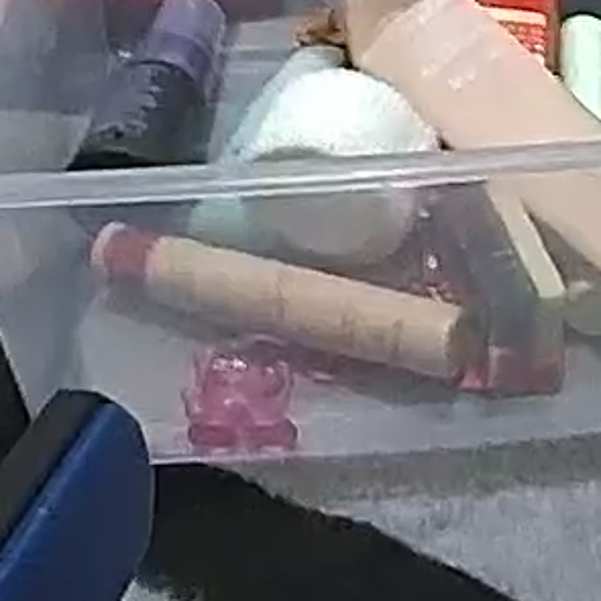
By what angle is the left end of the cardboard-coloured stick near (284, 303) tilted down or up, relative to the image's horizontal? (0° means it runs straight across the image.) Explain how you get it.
Ends: left (92, 248); right (477, 352)
Result: 15 deg up.
